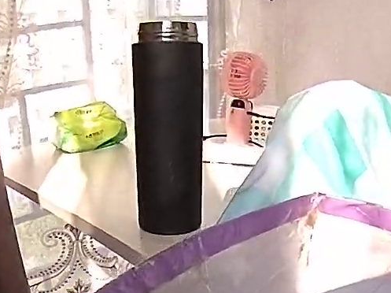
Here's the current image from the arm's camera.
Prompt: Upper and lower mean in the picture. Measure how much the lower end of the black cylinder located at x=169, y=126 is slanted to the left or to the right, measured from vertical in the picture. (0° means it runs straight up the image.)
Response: right by 1°

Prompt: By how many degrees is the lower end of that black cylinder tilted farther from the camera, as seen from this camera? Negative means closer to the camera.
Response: 6

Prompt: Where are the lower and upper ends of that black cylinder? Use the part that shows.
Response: x=171, y=234 and x=166, y=21

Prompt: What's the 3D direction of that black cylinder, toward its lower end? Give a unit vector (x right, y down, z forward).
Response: [-0.01, 0.99, 0.15]

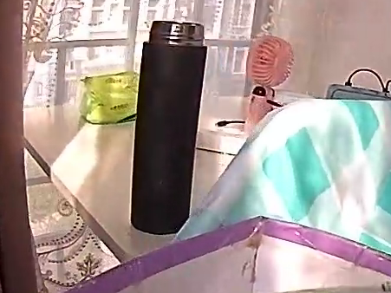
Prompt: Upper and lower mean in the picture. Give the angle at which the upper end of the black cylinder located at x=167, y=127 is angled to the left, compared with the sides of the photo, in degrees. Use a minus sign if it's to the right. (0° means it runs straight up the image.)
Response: -5

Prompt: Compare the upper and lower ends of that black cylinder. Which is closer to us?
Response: upper

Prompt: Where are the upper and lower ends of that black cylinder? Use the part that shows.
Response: x=179, y=21 and x=159, y=233

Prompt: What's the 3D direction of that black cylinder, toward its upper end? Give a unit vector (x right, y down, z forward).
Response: [0.09, -0.97, -0.22]

